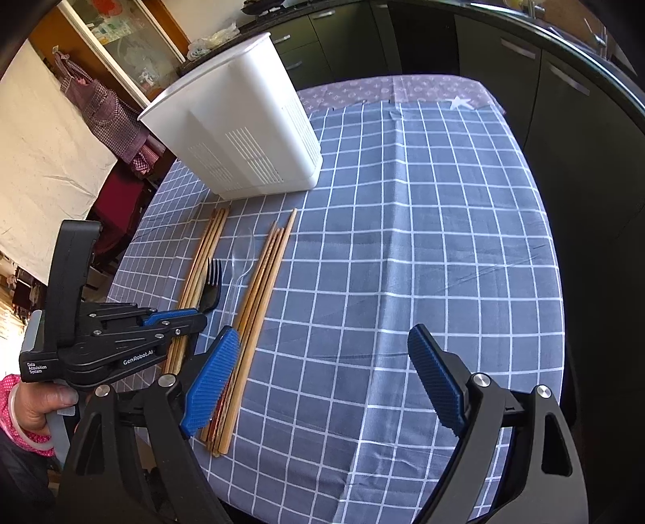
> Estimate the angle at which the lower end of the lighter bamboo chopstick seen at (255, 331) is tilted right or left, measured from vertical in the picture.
Left by 17 degrees.
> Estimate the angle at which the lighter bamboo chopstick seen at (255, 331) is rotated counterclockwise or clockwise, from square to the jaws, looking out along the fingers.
Clockwise by 18 degrees.
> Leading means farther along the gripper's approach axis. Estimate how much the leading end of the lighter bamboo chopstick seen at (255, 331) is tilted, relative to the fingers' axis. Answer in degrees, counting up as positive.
56
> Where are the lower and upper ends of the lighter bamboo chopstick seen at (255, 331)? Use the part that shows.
(222, 454) and (296, 209)
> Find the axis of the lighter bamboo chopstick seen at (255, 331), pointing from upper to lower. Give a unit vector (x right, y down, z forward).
x=-0.25, y=0.91, z=-0.34
